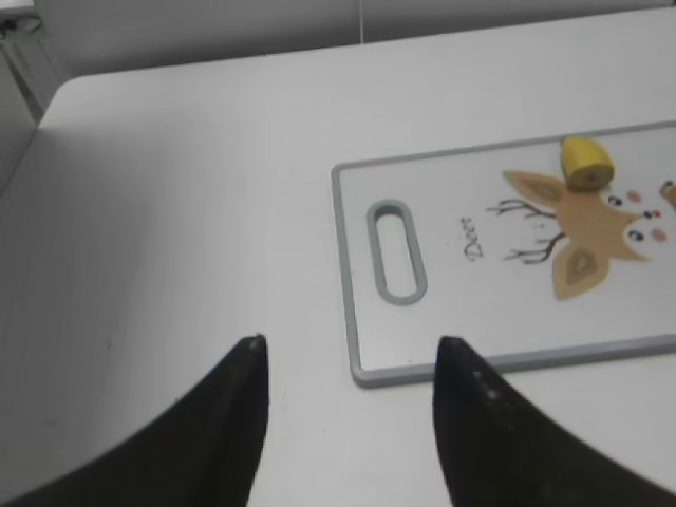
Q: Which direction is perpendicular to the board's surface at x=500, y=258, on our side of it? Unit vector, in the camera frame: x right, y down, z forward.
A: x=-0.08, y=-0.63, z=-0.77
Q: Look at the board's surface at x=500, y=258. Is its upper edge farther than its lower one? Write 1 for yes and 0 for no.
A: 1
